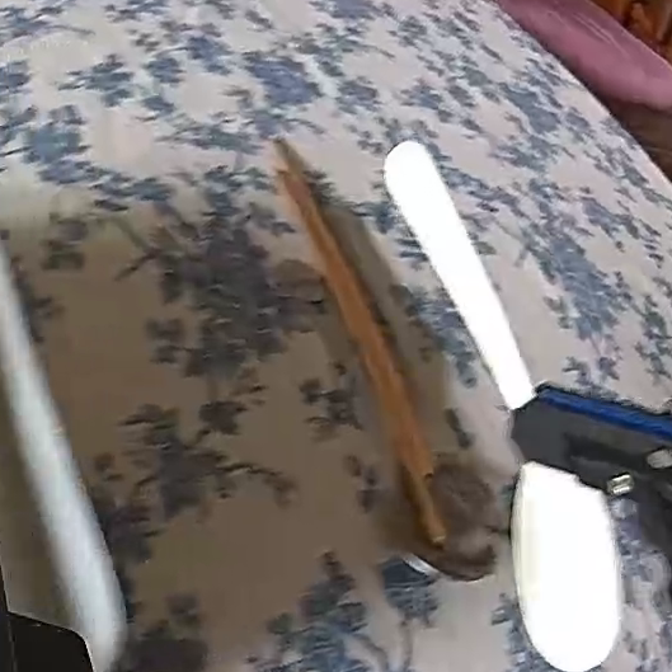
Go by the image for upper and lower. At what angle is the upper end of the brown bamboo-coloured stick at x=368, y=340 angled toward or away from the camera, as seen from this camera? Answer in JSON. {"direction": "away", "degrees": 38}
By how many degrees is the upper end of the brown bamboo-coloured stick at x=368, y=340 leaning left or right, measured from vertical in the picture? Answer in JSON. {"direction": "left", "degrees": 23}
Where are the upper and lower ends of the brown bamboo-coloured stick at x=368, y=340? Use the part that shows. x=273, y=142 and x=444, y=546
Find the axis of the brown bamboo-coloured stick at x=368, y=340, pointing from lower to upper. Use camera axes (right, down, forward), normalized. [-0.31, -0.74, 0.59]
